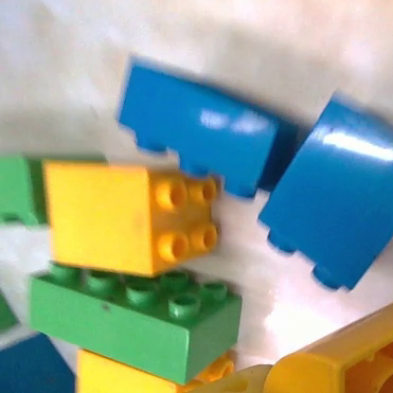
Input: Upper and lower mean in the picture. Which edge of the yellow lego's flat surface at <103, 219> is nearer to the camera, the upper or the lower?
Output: Upper.
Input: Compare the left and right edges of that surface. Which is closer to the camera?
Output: Right.
